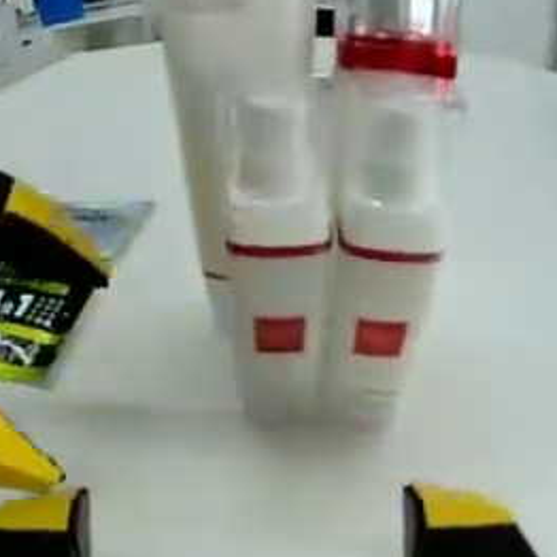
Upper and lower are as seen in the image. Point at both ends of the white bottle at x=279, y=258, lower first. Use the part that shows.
x=278, y=422 and x=277, y=96
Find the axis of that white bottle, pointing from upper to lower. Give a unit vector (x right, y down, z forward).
[0.00, 0.84, 0.54]
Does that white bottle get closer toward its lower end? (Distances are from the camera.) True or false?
false
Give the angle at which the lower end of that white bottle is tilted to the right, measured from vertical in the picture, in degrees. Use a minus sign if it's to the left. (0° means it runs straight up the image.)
0
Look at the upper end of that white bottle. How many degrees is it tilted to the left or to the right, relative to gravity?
0 deg
